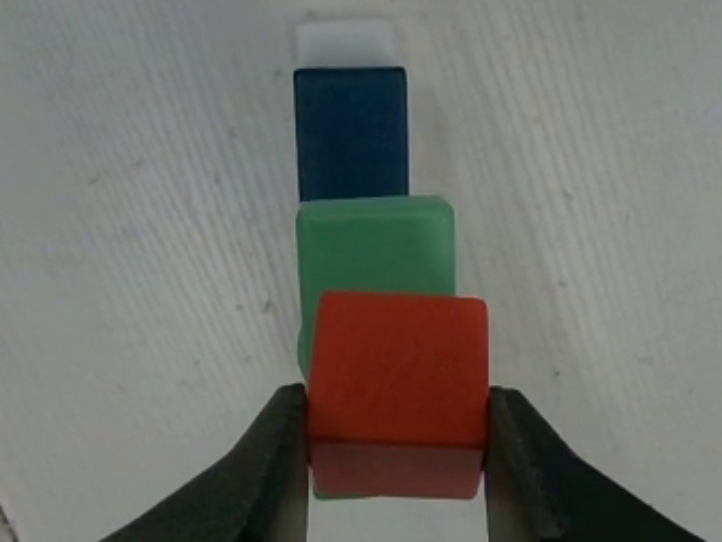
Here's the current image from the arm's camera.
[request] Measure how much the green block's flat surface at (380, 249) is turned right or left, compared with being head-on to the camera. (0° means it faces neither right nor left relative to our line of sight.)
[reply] Right by 4 degrees.
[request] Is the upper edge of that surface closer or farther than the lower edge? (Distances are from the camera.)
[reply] Closer.
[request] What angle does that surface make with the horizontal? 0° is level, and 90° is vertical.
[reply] 4 degrees.
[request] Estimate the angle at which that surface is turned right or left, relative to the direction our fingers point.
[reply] Right by 8 degrees.
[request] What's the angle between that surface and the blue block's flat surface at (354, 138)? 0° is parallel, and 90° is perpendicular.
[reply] 4 degrees.
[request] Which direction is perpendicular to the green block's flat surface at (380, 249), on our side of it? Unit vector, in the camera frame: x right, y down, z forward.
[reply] [0.04, 0.19, -0.98]
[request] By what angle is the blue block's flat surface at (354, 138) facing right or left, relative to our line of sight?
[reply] Left by 1 degree.
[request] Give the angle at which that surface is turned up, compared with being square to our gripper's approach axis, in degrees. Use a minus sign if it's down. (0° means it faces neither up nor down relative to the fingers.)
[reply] 36
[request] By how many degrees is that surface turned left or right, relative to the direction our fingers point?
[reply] Right by 4 degrees.
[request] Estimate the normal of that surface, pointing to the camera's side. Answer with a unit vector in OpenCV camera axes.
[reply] [-0.01, 0.22, -0.97]
